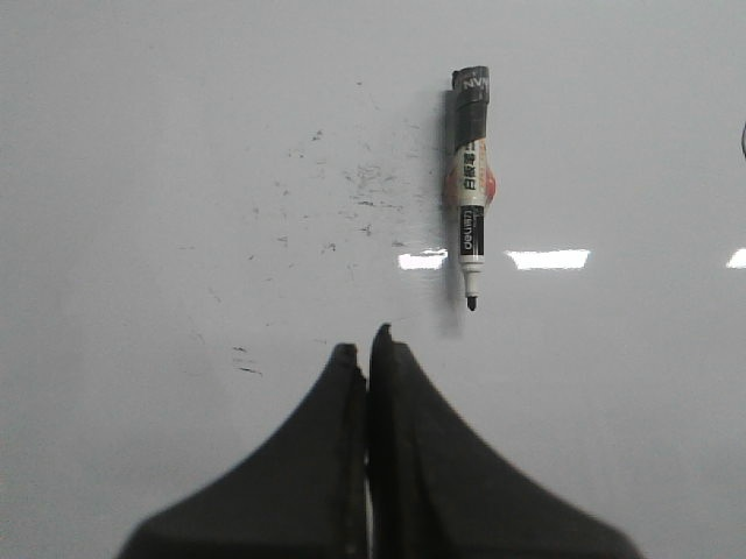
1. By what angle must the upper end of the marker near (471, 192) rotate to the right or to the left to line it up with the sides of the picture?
turn it right by 1 deg
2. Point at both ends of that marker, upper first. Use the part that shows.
(470, 67) and (473, 310)
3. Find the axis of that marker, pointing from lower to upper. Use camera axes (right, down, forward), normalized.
[0.00, -1.00, 0.03]
